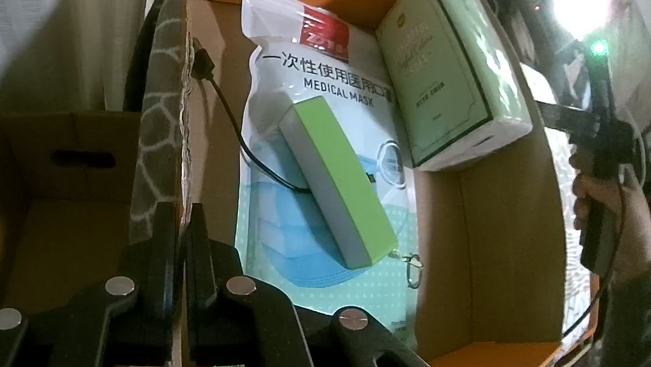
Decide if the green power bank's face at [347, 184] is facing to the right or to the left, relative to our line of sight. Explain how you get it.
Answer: Normal (right, down, forward): x=0.44, y=-0.25, z=-0.86
Result: Right
